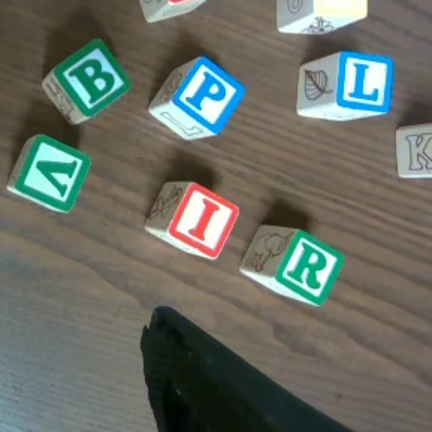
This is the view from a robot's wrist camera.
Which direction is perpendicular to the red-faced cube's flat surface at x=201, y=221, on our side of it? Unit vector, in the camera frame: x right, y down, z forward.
(0.49, 0.05, -0.87)
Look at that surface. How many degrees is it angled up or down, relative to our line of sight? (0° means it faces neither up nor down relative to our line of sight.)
down by 4 degrees
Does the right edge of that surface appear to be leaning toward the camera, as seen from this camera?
no
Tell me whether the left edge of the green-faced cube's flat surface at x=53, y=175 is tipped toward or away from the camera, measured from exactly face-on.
toward
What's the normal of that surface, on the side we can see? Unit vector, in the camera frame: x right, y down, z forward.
(0.49, 0.05, -0.87)
